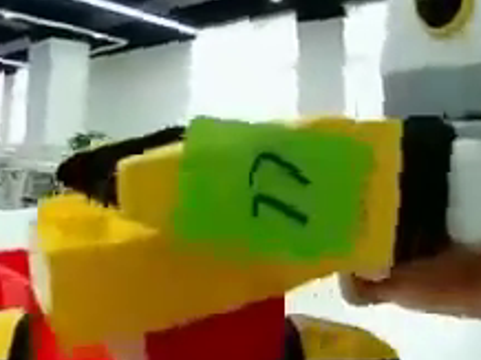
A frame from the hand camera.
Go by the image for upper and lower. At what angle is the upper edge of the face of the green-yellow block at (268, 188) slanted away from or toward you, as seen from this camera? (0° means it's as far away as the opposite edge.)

Toward by 5 deg.

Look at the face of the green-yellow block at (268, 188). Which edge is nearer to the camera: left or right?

Left.

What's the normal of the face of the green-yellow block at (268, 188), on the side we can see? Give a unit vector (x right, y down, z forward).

(0.22, 0.07, -0.97)

